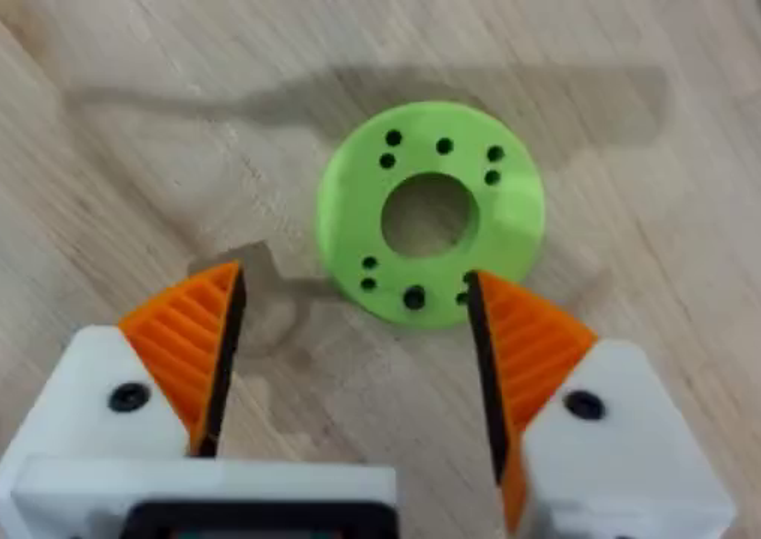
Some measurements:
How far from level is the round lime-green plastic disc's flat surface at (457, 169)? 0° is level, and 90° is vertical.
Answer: 1 deg
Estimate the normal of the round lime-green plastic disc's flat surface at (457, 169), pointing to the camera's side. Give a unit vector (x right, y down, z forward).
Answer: (0.07, 0.23, -0.97)
